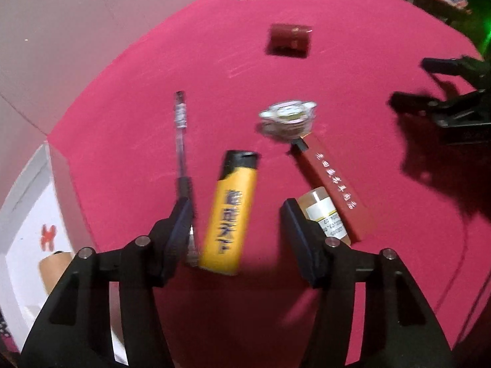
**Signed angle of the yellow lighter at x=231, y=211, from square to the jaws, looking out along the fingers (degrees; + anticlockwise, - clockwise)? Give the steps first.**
Ends: upper x=243, y=150; lower x=218, y=273
Axis, lower to upper (right, down, forward): [0.18, -0.95, 0.27]
Fingers: [-0.05, -0.40, 0.91]
Result: -14

